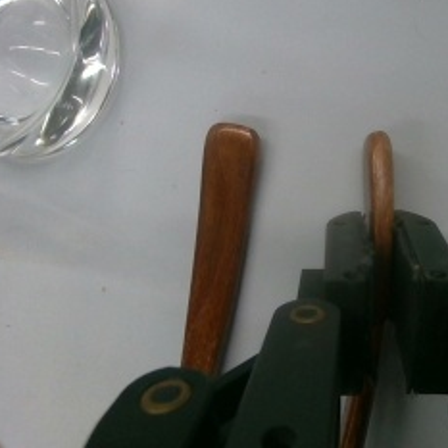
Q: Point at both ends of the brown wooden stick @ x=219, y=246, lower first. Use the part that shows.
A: x=201, y=373 and x=237, y=125
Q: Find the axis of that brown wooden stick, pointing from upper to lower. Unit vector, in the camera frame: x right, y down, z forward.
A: x=-0.14, y=0.99, z=0.07
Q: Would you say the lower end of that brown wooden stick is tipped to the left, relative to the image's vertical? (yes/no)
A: Yes.
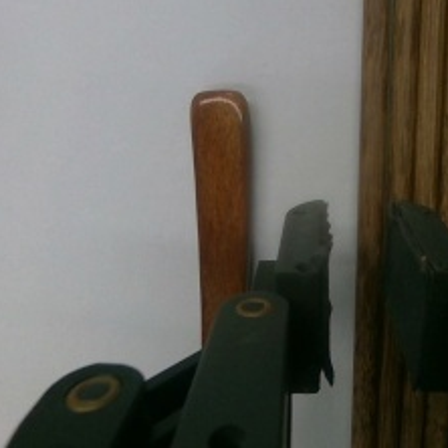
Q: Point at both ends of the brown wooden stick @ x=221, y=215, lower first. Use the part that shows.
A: x=222, y=340 and x=221, y=91
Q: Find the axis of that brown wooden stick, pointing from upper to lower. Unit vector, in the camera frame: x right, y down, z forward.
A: x=0.01, y=1.00, z=0.06
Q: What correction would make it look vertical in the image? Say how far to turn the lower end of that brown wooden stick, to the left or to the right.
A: 0°.
